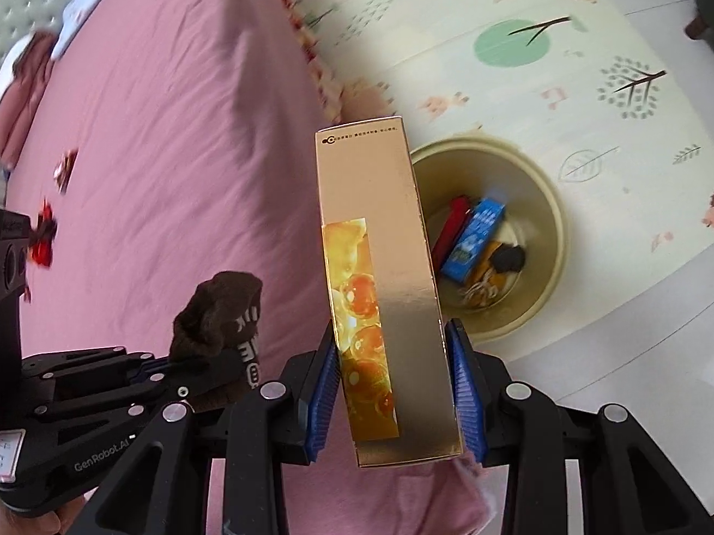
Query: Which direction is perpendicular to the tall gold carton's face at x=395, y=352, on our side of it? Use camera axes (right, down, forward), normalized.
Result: (-0.11, -0.20, -0.97)
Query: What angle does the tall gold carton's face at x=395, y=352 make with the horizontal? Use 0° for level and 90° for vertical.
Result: 19 deg
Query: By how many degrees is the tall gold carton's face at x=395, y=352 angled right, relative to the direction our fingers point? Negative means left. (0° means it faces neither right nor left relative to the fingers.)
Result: -1
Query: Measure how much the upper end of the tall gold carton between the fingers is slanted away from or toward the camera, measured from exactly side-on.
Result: 7 deg away
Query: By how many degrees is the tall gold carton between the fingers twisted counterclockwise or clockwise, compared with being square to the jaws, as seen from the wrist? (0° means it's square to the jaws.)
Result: 9 deg counterclockwise
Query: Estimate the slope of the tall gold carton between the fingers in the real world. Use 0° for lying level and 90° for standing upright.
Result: 6 deg
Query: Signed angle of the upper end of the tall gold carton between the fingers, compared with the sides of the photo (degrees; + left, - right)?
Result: 8
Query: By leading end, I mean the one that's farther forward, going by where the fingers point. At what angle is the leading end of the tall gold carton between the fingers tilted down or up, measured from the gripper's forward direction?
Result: 62 deg up
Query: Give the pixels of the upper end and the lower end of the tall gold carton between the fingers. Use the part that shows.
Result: x=360, y=120 and x=410, y=465
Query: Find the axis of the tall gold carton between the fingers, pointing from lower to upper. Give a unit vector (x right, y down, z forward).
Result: (-0.12, -0.98, 0.17)
